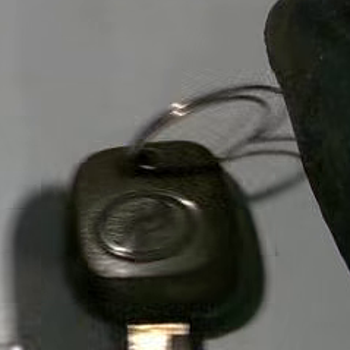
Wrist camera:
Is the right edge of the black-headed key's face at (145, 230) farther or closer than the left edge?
Closer.
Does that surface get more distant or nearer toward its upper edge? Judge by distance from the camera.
More distant.
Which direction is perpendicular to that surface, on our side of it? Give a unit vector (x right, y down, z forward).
x=-0.11, y=-0.50, z=-0.86
